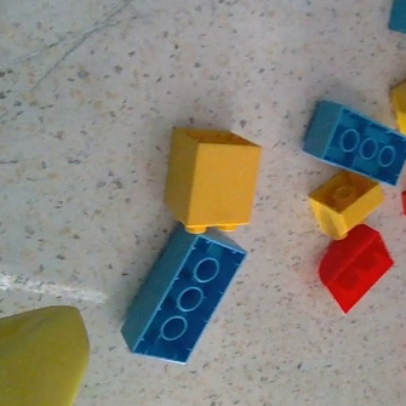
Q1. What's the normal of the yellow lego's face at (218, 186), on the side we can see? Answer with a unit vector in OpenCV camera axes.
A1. [0.38, 0.32, -0.87]

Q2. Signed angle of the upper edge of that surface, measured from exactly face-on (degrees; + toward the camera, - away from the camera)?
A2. 19

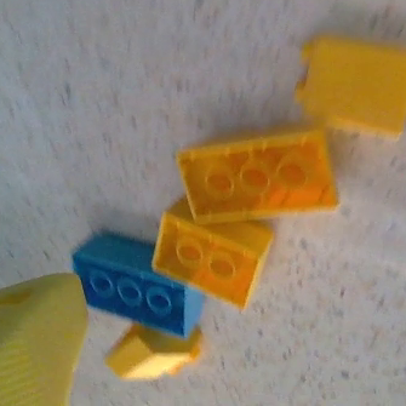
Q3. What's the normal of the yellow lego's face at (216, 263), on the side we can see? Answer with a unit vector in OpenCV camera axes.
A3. [-0.39, 0.40, -0.83]

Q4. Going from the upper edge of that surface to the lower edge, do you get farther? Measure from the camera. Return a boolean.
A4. True

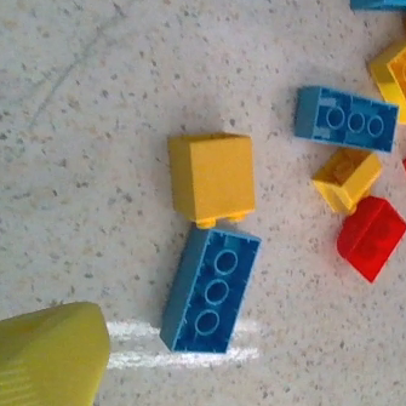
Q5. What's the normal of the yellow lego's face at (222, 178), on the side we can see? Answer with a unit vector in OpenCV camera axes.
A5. [0.37, 0.17, -0.91]

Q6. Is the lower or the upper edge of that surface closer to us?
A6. Upper

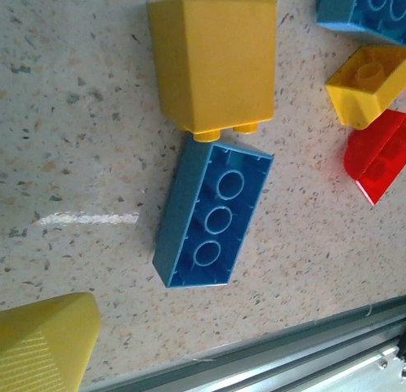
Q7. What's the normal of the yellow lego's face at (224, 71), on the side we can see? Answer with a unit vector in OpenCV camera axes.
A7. [0.42, 0.39, -0.82]

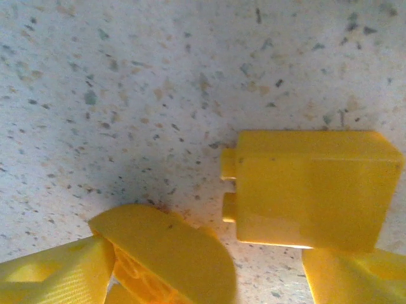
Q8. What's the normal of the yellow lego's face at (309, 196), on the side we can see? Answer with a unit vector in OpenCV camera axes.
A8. [-0.20, 0.38, -0.90]

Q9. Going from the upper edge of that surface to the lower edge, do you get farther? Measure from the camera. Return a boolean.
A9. True

